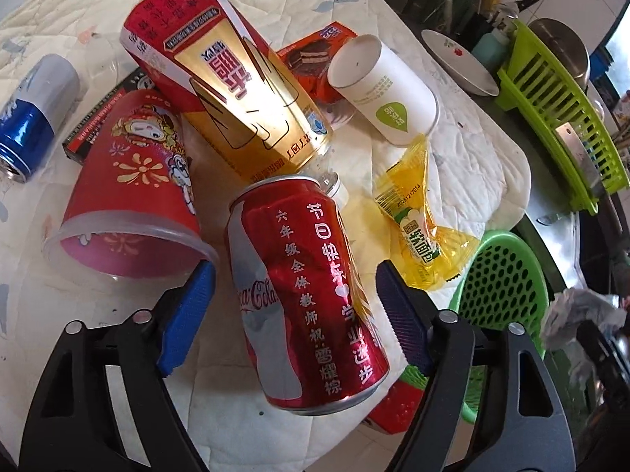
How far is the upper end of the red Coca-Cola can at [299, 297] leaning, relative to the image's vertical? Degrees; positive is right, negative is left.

-16

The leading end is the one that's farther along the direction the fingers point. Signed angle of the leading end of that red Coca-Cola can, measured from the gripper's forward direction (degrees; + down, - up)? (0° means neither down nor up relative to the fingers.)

-50

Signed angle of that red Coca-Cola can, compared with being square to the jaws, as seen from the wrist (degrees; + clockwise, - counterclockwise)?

-20

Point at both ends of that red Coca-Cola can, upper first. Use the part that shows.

[267, 179] and [334, 412]

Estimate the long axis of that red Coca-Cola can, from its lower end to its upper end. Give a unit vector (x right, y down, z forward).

x=-0.29, y=-0.93, z=0.24

